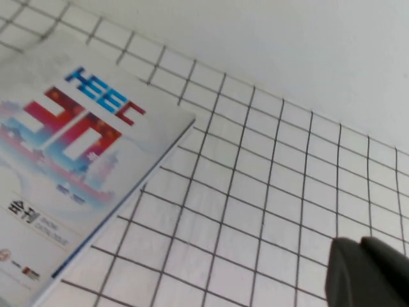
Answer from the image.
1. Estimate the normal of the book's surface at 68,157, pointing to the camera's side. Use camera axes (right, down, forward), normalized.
x=0.34, y=-0.54, z=-0.77
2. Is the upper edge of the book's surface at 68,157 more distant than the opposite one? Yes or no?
Yes
